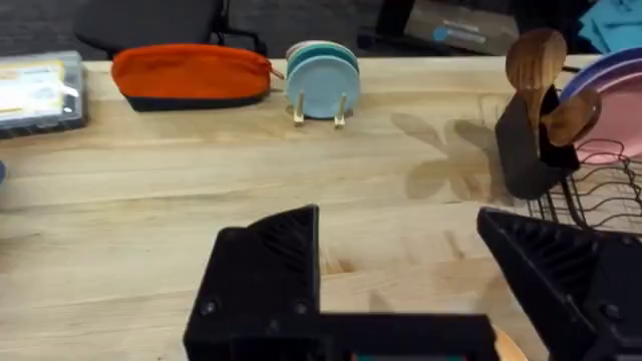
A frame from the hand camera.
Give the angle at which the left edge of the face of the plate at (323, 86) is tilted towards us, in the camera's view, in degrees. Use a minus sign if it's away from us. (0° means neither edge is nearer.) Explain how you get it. Normal (right, down, forward): [0.05, 0.78, -0.62]
Result: 4
